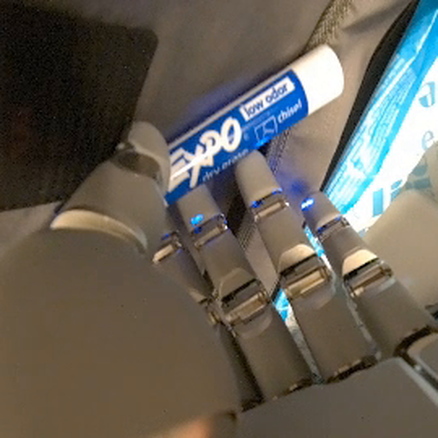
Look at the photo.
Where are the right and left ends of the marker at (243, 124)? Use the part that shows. (338, 59) and (156, 183)
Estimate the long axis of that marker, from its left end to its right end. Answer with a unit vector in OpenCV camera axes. (0.83, -0.55, 0.08)
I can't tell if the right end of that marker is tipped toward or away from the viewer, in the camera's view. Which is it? away
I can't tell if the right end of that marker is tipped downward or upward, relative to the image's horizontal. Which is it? up
